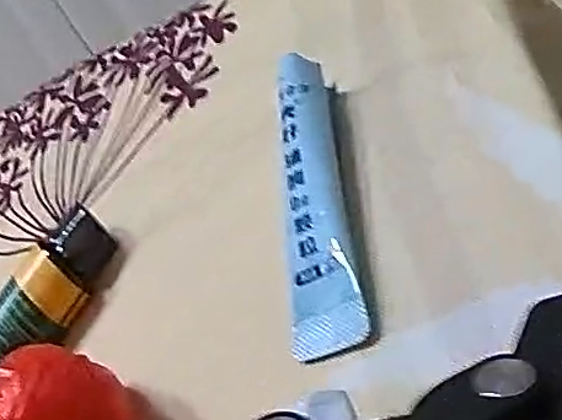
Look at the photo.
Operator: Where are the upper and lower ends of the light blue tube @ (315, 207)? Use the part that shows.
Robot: (303, 52) and (339, 359)
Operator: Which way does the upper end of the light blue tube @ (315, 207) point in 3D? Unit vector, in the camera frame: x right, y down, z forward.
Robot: x=-0.06, y=-0.87, z=0.49
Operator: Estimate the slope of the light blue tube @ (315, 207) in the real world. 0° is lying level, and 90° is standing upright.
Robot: 11 deg.
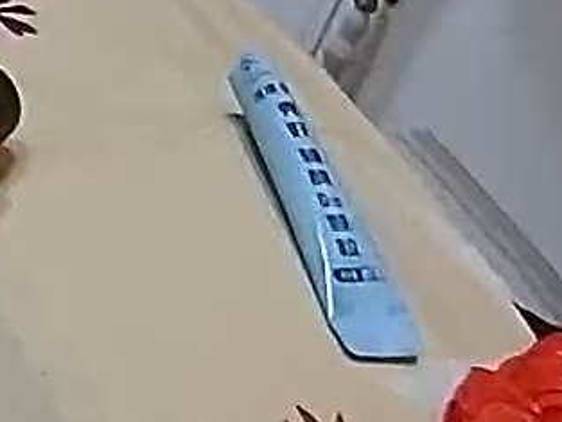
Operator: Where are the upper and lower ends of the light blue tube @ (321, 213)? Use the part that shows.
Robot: (243, 55) and (388, 375)
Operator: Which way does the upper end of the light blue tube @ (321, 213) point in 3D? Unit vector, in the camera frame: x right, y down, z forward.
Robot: x=-0.36, y=-0.80, z=0.49
